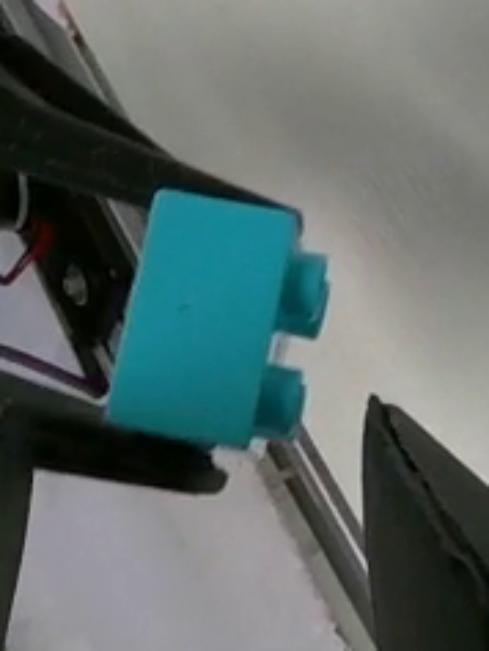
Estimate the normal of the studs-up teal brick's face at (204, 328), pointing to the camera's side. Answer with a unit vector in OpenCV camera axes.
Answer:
(-0.06, -0.12, -0.99)
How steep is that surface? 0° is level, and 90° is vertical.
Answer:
59 degrees
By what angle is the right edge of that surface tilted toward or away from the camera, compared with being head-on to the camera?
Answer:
toward by 5 degrees
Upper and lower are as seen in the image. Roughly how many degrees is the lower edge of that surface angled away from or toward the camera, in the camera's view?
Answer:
toward by 7 degrees
